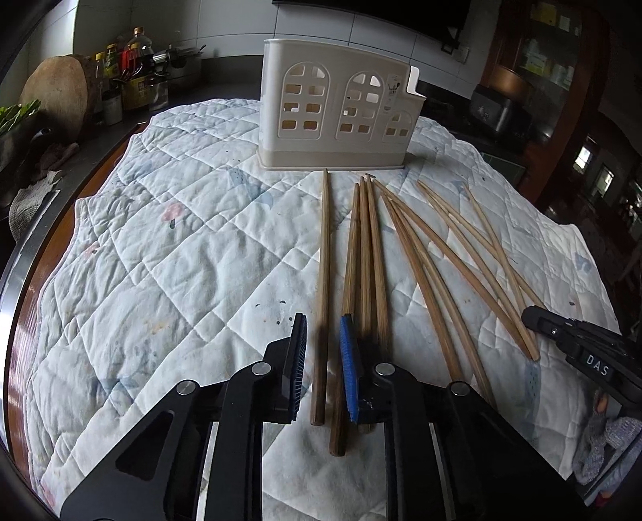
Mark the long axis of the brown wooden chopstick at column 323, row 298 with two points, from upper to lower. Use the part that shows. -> column 327, row 169 and column 318, row 425
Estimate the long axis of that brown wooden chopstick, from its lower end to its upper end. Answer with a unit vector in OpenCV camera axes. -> x=0.04, y=-0.76, z=0.65
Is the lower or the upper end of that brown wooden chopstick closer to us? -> the lower end
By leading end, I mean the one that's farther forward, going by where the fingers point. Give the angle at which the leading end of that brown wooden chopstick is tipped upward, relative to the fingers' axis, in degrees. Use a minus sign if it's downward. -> 34
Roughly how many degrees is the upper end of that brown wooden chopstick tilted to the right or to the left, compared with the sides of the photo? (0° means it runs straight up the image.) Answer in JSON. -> {"direction": "right", "degrees": 2}
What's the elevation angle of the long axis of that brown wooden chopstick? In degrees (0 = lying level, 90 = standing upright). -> 1°
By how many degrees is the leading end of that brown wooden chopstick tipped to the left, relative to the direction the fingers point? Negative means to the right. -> -2
